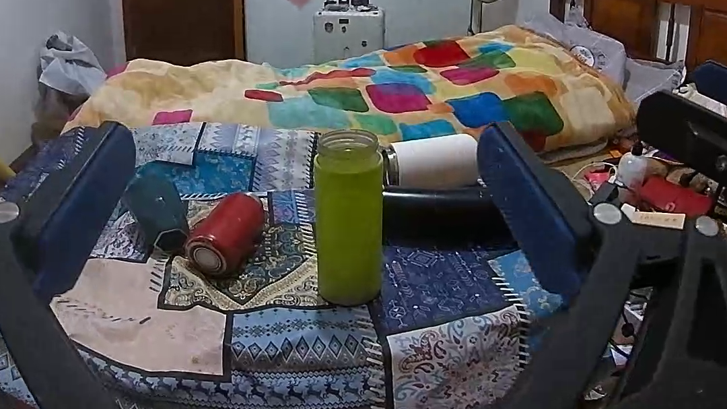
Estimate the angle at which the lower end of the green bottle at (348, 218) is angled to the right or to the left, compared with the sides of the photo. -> To the right by 1 degree.
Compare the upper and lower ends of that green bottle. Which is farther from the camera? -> The lower end.
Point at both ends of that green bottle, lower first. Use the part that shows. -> (349, 305) and (346, 130)
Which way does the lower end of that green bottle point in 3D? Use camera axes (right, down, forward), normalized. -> [0.02, 0.88, 0.48]
